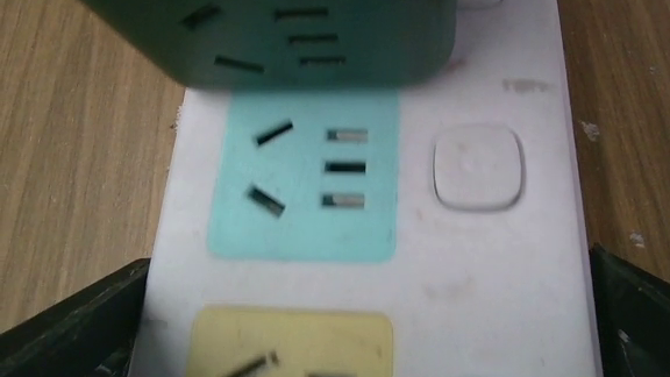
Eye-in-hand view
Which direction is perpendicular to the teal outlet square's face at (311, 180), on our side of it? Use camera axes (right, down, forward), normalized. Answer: (-0.18, -0.23, -0.96)
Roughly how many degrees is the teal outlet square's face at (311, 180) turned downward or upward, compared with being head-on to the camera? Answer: Up by 15 deg.
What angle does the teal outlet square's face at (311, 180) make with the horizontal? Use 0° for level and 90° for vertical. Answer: 0 deg.
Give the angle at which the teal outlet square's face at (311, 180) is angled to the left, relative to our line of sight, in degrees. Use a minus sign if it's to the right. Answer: 14
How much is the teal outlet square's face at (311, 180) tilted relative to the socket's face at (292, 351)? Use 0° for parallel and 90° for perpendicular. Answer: 1 deg.
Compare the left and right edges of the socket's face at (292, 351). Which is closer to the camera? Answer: Right.
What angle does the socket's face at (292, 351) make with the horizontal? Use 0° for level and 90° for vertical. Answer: 1 deg.
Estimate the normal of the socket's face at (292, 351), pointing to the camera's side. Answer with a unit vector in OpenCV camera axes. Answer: (-0.16, -0.22, -0.96)
